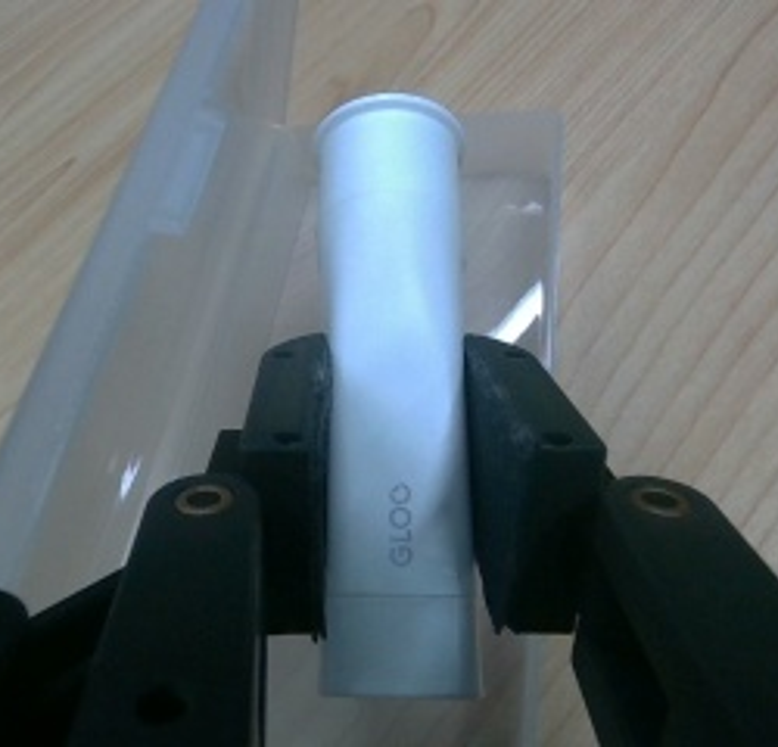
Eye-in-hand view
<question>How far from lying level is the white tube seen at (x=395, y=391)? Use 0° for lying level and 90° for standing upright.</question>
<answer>14°</answer>
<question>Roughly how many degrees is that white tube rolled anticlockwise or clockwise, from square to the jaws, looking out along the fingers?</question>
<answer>0°</answer>
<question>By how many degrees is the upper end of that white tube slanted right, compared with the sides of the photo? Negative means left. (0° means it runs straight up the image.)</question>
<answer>-1</answer>
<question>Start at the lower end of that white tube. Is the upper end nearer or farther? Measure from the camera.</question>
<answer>farther</answer>
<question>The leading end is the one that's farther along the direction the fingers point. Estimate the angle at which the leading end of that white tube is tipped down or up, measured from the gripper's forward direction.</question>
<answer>56° up</answer>
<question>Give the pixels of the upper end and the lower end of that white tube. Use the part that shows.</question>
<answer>(x=389, y=93) and (x=400, y=697)</answer>
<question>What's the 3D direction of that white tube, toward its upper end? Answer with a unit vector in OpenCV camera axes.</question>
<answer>[-0.01, -0.96, 0.26]</answer>
